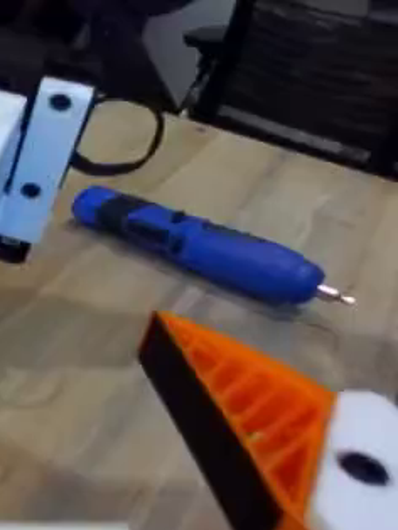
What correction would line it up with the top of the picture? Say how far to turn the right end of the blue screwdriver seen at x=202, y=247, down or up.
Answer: Turn it 21 deg up.
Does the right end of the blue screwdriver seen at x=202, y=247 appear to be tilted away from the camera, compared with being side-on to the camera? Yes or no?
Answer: No.
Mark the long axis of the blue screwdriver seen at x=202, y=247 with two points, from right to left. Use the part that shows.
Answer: x=354, y=304 and x=76, y=199
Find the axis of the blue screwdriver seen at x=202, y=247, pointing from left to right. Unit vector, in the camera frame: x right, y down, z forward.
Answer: x=0.90, y=0.42, z=-0.13
